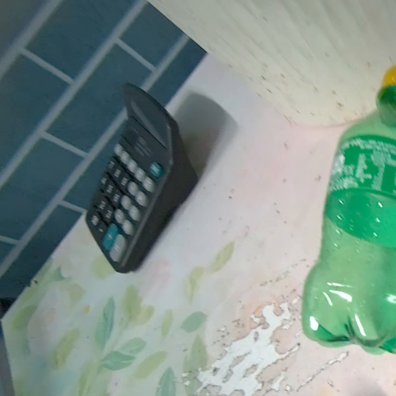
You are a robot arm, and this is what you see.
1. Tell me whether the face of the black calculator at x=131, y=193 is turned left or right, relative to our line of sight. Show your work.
Normal (right, down, forward): x=-0.85, y=-0.32, z=-0.42
Result: Left
